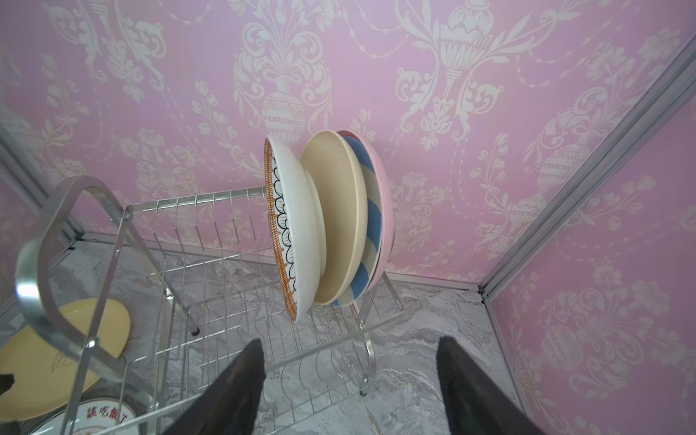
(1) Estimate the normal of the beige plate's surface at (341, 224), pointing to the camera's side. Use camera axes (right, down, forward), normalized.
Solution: [-0.87, -0.05, -0.50]
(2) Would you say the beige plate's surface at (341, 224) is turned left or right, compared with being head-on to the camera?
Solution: Left
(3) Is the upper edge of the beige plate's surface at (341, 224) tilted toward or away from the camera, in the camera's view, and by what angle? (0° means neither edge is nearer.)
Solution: Away by 5 degrees
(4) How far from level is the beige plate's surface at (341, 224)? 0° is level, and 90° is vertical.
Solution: 75 degrees
